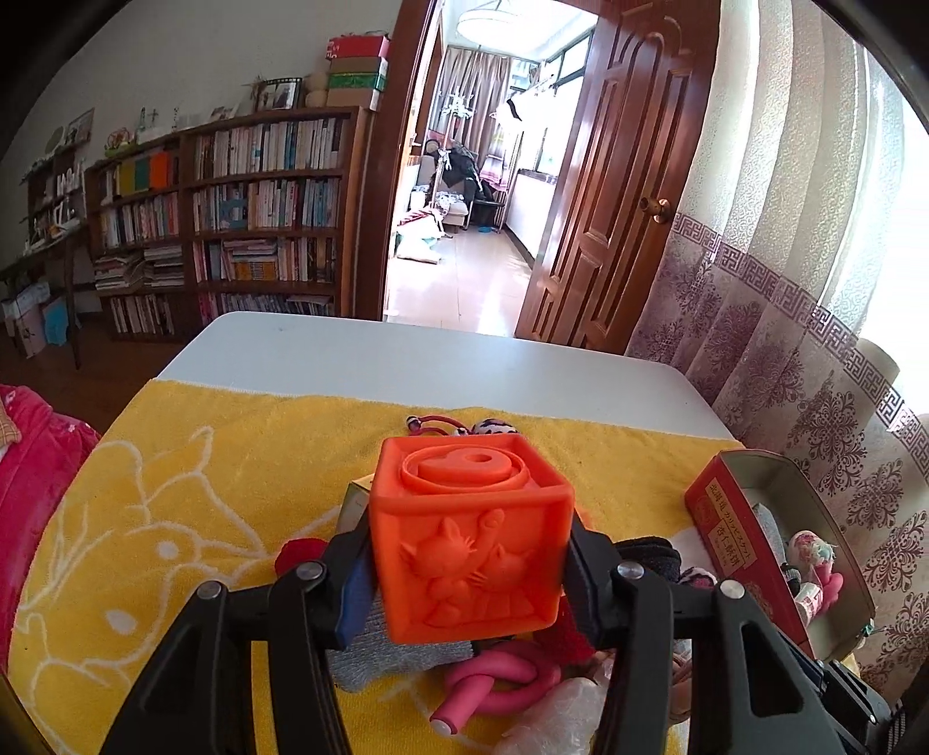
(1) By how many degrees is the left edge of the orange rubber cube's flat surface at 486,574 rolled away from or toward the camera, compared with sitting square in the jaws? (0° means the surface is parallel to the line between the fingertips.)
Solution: Toward by 8°.
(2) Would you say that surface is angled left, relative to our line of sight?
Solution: No.
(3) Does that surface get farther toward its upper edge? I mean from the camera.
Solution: No.
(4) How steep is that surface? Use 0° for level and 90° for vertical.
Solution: 63°.
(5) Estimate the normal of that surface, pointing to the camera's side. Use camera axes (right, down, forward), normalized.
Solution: (0.14, 0.10, -0.98)
